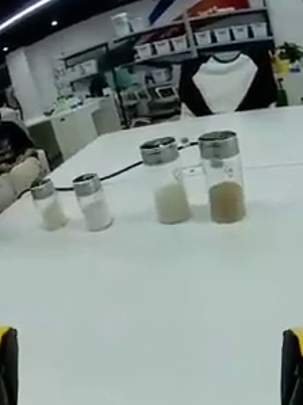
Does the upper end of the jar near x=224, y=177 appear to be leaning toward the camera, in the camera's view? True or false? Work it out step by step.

Ends: upper x=217, y=131; lower x=229, y=222
Axis, lower to upper (right, down, forward): x=-0.22, y=-0.89, z=-0.40
Result: True.

